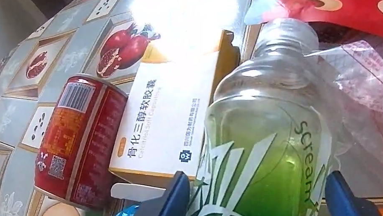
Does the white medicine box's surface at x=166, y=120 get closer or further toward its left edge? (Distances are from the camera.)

Further

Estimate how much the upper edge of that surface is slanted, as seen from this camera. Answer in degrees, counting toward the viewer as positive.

-30

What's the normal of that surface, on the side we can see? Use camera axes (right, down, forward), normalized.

x=-0.38, y=-0.48, z=-0.79

